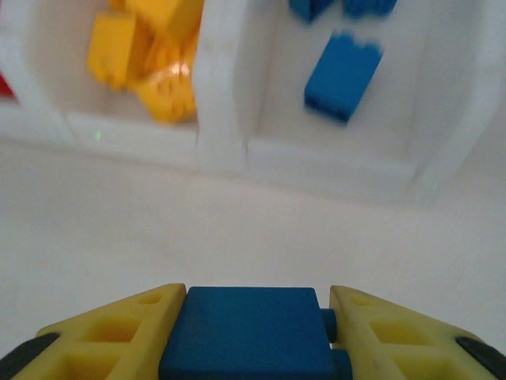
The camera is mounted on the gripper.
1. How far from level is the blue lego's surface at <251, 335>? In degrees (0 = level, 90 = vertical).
66 degrees
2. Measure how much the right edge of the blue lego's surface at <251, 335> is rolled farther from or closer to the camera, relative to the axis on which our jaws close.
2 degrees closer to the camera
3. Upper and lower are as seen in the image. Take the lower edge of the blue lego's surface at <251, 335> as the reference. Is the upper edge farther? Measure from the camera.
Yes
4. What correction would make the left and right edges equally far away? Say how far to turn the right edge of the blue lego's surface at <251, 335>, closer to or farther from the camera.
Turn it 2 degrees farther from the camera
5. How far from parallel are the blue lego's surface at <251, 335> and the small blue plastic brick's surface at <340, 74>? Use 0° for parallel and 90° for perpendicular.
66 degrees
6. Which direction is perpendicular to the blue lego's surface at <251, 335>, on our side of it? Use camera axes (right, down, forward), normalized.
[-0.02, -0.92, -0.38]
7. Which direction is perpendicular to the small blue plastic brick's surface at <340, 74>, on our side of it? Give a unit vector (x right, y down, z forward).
[-0.16, -0.04, -0.99]
